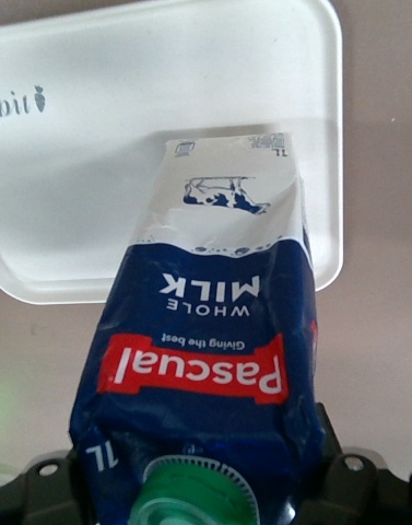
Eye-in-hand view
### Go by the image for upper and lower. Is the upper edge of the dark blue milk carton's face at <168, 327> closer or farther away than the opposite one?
Farther away.

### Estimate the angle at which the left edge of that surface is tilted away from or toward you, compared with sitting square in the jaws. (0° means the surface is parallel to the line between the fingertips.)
1 degree away from me.

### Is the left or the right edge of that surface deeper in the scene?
The left edge.

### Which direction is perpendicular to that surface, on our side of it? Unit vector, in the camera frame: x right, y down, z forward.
[-0.07, -0.77, -0.64]

